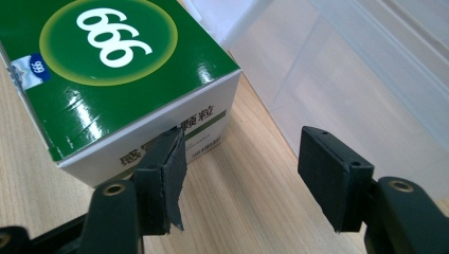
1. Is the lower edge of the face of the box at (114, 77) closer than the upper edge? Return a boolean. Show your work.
Normal (right, down, forward): x=0.11, y=-0.48, z=-0.87
Result: True
